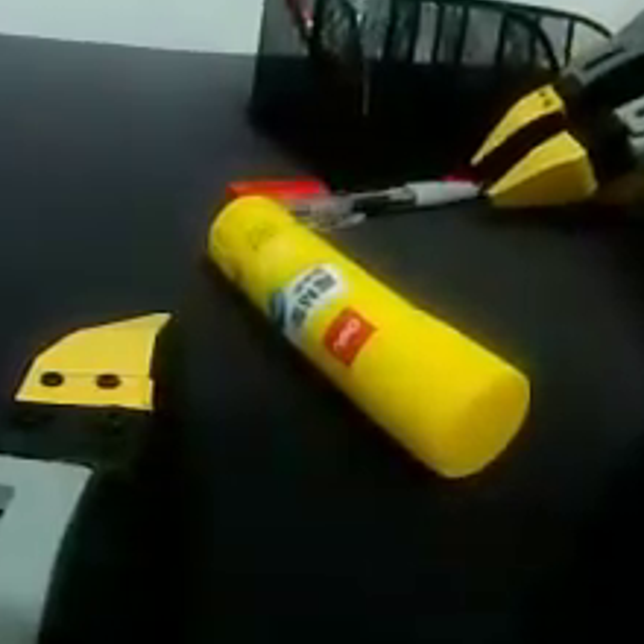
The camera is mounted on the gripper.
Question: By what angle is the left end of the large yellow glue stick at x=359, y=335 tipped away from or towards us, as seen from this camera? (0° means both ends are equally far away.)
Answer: 46 degrees away from us

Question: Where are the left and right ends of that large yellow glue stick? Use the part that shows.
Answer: x=224, y=208 and x=505, y=448

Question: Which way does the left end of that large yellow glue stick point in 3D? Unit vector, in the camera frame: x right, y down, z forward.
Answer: [-0.52, -0.49, 0.70]

